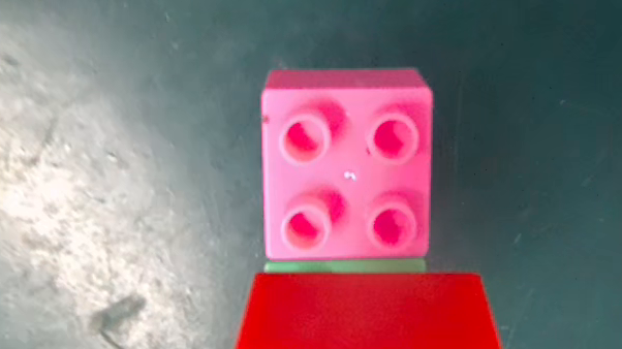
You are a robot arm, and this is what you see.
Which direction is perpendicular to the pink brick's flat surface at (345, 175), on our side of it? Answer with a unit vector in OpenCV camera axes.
[-0.06, 0.19, -0.98]

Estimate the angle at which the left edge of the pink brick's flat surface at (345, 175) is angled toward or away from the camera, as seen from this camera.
Away by 1°.

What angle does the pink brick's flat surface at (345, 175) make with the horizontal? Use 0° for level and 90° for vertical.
7°.

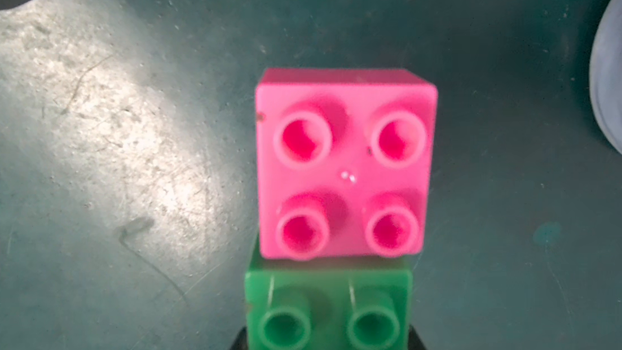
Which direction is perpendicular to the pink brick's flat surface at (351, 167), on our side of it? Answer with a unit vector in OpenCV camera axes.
[0.03, 0.31, -0.95]

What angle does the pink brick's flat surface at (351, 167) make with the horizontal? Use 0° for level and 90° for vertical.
5°.

